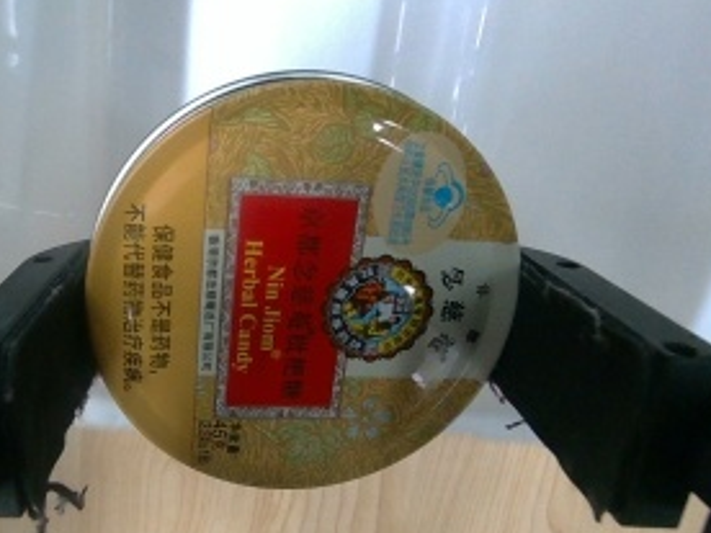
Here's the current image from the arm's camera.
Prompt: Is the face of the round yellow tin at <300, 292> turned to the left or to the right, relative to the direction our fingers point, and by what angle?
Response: 2° right

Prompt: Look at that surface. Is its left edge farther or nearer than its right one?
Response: nearer

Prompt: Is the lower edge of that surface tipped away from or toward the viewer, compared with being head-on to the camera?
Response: away

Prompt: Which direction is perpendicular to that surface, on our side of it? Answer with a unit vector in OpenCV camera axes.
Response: (0.24, 0.31, -0.92)

